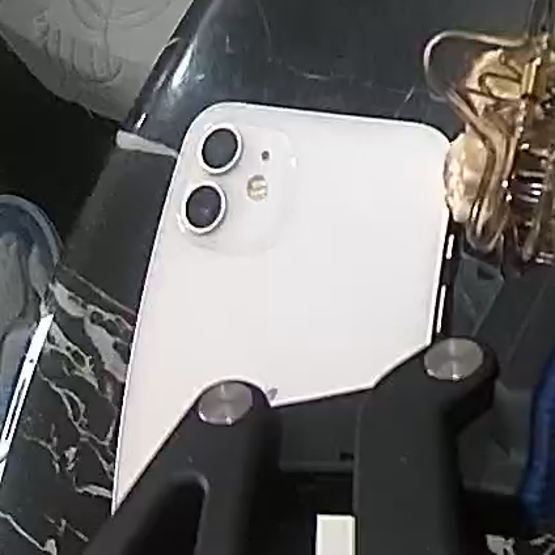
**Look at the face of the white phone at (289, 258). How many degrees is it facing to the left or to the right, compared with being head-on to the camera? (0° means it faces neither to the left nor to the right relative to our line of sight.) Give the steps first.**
Normal (right, down, forward): [-0.43, -0.27, -0.86]
Result: To the left by 26 degrees.

